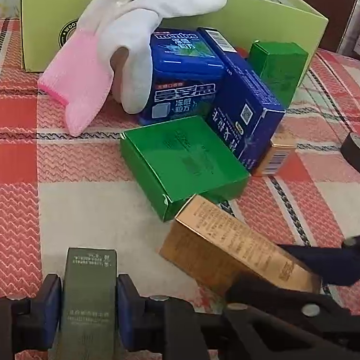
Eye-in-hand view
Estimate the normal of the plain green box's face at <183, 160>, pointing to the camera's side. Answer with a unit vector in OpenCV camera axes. [0.25, -0.65, -0.72]
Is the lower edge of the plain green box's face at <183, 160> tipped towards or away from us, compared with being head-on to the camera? Towards
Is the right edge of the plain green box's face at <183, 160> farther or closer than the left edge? Farther
